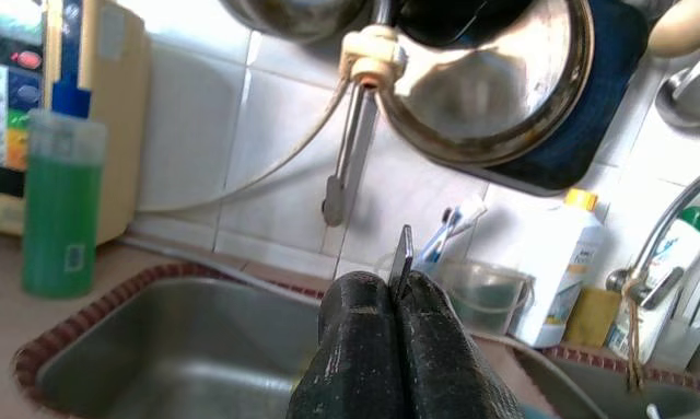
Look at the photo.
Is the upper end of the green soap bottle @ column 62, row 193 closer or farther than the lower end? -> Closer
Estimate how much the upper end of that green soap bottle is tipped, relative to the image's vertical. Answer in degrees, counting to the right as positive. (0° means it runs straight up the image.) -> 5
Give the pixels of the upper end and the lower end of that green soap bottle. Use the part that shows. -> column 71, row 84 and column 53, row 298
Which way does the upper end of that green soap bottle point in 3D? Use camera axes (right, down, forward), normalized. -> (0.22, -0.97, -0.09)
